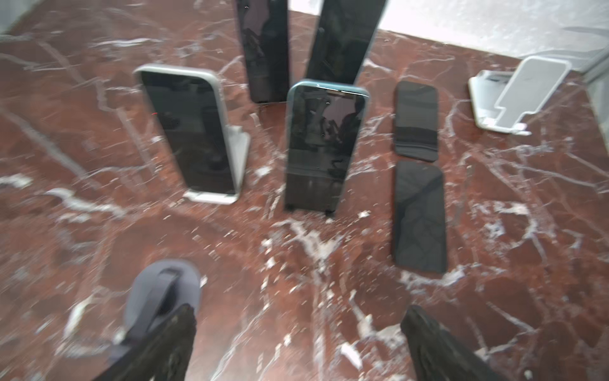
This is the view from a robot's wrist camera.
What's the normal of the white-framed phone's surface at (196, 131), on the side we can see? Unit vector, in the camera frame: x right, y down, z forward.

(-0.03, 0.74, -0.67)

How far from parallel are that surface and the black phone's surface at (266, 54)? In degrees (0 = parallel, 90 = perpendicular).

11°

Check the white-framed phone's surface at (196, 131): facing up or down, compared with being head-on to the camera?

Down

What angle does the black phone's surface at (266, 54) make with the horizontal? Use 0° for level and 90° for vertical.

73°

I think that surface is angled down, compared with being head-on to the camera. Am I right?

Yes

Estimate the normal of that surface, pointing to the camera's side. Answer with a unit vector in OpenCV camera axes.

(0.16, 0.75, -0.64)

